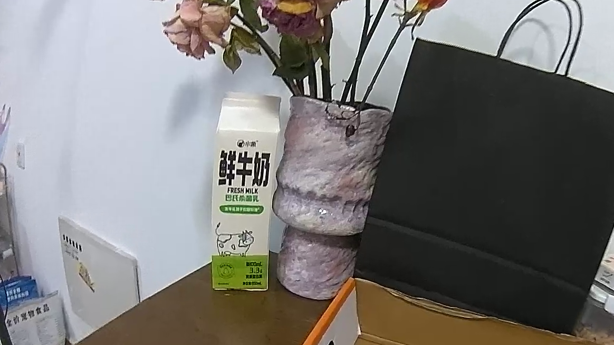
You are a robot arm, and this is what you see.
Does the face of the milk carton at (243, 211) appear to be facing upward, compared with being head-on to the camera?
no
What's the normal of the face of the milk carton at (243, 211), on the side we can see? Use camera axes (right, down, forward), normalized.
[0.13, 0.23, -0.97]
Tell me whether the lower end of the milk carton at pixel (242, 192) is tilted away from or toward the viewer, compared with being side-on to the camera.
away
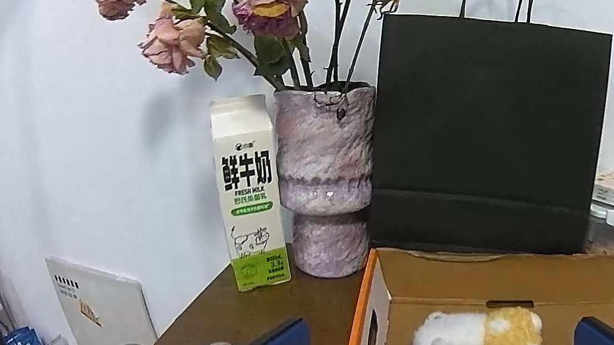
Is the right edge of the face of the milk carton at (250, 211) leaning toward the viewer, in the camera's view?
no
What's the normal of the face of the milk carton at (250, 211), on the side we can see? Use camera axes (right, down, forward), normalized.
[0.26, 0.24, -0.94]
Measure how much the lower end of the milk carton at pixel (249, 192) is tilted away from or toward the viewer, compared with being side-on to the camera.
away by 16 deg
